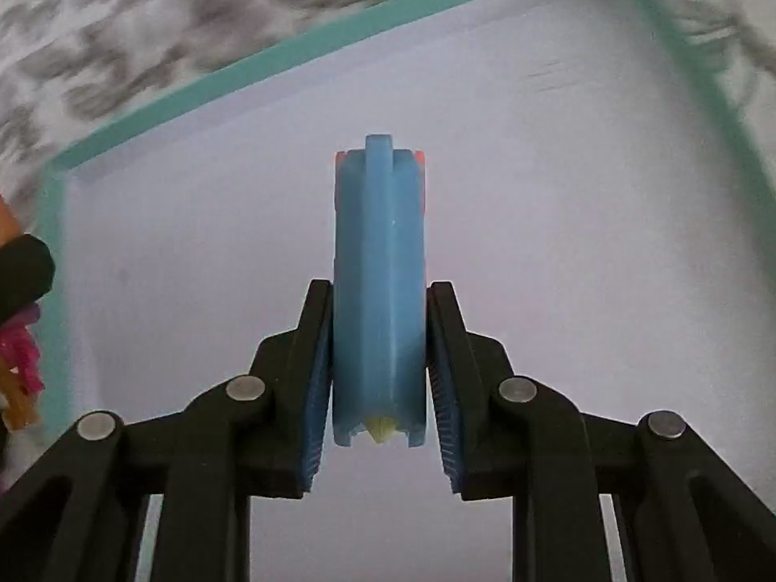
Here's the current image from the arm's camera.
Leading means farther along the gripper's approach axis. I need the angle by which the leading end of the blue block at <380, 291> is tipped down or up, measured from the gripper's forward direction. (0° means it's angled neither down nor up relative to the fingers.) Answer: 58° up
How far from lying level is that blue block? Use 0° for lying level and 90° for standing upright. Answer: 7°
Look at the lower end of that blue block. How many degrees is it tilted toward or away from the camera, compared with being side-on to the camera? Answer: 3° toward the camera
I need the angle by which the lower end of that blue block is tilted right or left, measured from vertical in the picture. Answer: 1° left
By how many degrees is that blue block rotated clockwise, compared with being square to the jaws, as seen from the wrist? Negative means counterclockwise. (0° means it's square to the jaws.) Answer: 2
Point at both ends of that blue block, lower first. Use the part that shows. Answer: <376, 446> and <384, 135>
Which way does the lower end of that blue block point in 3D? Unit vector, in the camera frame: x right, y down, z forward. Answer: (-0.02, 1.00, -0.05)
